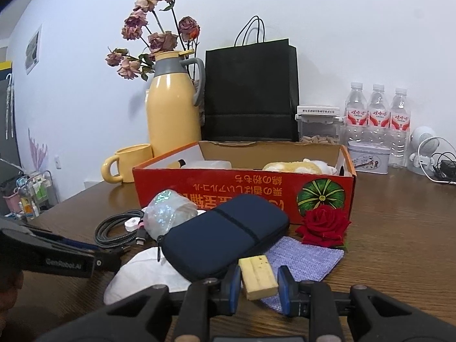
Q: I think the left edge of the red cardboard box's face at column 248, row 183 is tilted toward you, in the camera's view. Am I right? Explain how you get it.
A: Normal (right, down, forward): [-0.37, 0.31, -0.88]
Result: no
